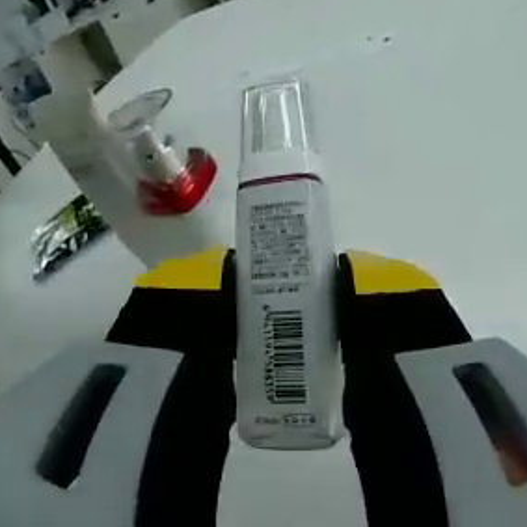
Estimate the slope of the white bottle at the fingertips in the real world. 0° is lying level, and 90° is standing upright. 22 degrees
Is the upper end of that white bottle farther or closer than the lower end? farther
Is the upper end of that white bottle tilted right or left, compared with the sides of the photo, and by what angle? left by 3 degrees
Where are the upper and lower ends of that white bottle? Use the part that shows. (277, 79) and (296, 451)
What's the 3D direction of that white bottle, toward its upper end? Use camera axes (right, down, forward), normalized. [-0.02, -0.97, 0.25]
